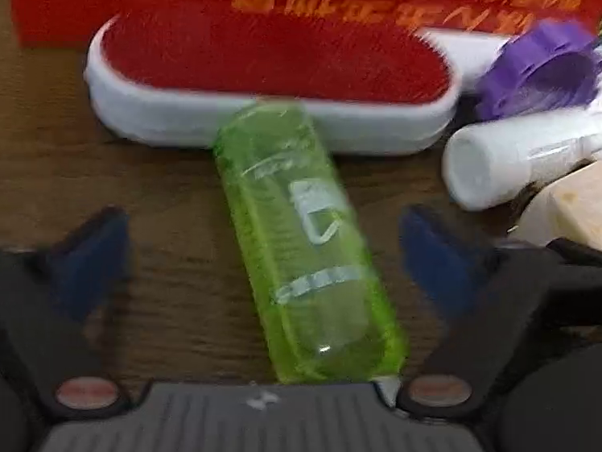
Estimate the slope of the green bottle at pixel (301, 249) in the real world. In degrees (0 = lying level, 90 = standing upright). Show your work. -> Ends: upper (251, 105); lower (352, 392)
Axis, lower to upper (right, down, forward): x=-0.29, y=-0.82, z=0.49
Up: x=0.17, y=-0.60, z=-0.78
Result: 3 degrees
